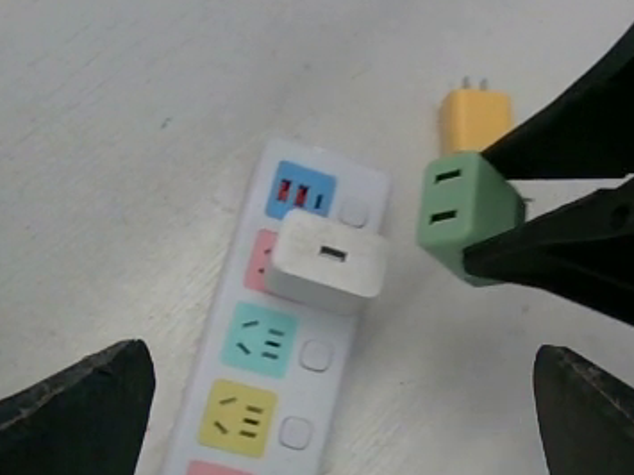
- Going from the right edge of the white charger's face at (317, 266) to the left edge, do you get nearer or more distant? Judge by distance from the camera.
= nearer
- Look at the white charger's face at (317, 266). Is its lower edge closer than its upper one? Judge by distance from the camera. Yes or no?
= yes
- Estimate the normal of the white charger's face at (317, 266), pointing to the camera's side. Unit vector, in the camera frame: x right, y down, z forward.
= (0.17, -0.26, -0.95)
